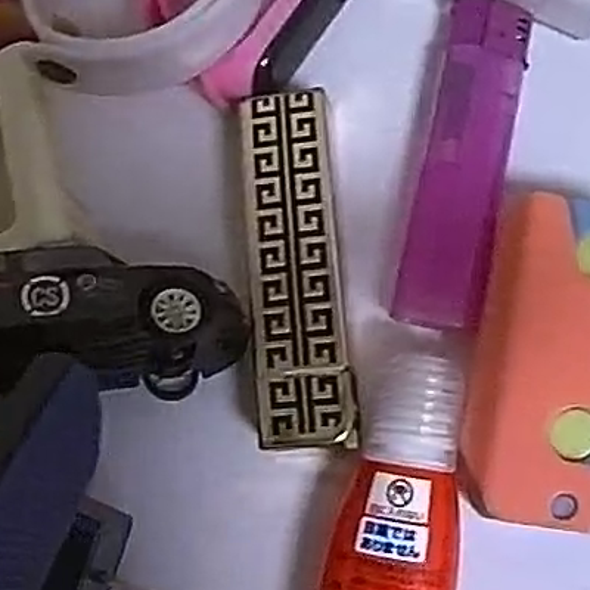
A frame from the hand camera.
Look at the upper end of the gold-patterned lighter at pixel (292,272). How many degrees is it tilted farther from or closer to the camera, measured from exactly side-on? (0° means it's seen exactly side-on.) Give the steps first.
Ends: upper (278,91); lower (310,453)
Axis, lower to upper (right, down, forward): x=-0.09, y=-0.97, z=0.21
Result: farther by 14 degrees
